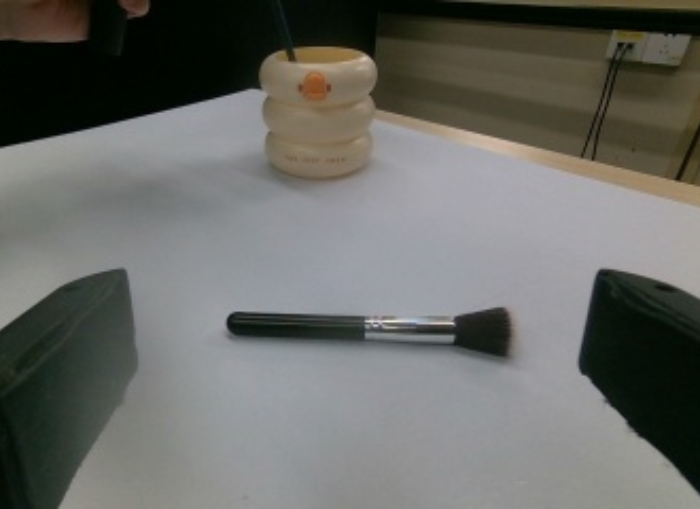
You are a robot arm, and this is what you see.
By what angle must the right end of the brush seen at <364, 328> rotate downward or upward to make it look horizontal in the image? Turn it up by 2°.
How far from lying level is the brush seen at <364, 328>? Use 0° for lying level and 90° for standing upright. 1°.
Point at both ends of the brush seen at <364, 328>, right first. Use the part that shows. <510, 333> and <227, 323>
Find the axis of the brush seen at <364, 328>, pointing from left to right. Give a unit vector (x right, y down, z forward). x=1.00, y=0.02, z=-0.02
